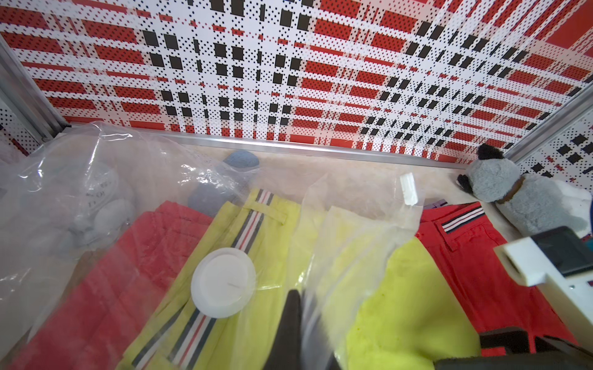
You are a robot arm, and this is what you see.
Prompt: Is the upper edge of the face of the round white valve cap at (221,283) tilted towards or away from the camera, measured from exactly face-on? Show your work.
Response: Normal (right, down, forward): [0.26, -0.56, -0.79]
Result: Away from the camera.

